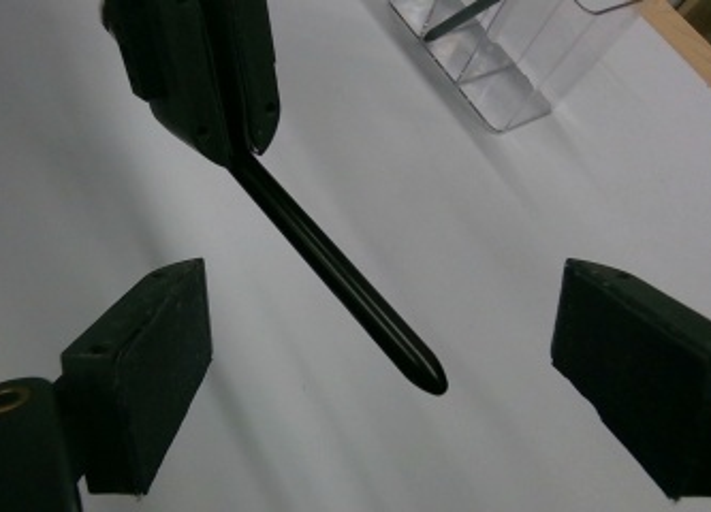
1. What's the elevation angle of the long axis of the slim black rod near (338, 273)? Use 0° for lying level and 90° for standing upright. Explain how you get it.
Ends: upper (236, 156); lower (443, 393)
Axis, lower to upper (right, down, forward): x=-0.63, y=-0.69, z=0.36
Up: x=0.25, y=-0.42, z=-0.87
Result: 11°
